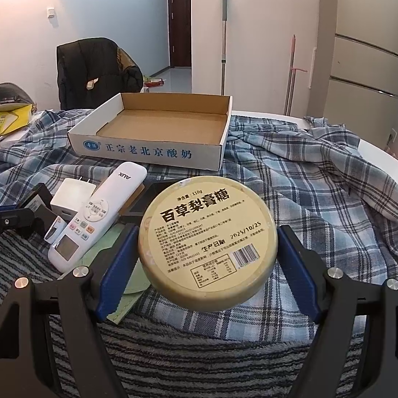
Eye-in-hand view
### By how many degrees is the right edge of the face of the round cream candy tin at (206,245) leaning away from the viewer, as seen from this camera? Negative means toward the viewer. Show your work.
Normal (right, down, forward): (-0.05, -0.55, -0.83)
Result: -1

